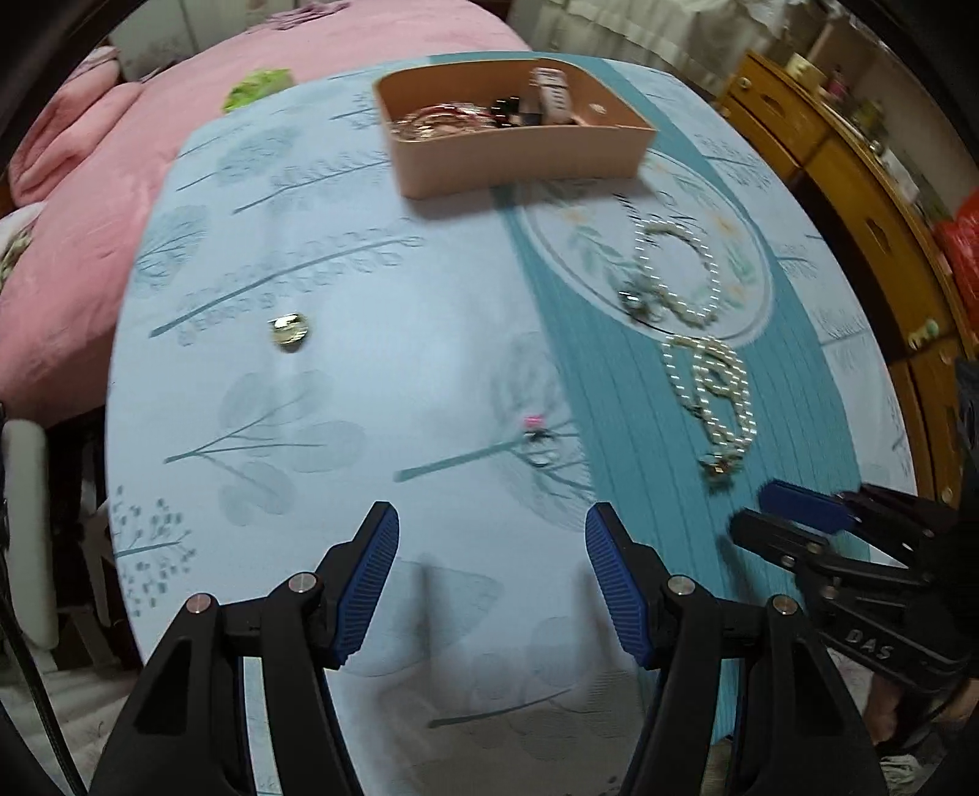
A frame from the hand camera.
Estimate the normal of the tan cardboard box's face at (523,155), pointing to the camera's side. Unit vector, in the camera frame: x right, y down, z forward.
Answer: x=0.32, y=0.91, z=-0.26
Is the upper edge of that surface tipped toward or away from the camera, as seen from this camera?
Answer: toward
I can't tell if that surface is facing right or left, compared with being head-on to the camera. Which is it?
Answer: right
